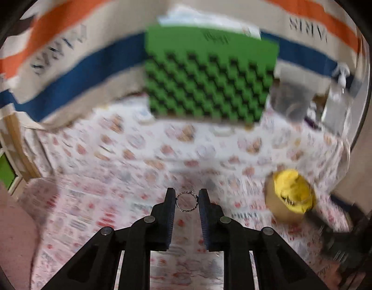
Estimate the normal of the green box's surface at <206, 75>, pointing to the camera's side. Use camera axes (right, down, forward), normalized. [-0.07, 0.62, -0.78]
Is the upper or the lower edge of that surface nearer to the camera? upper
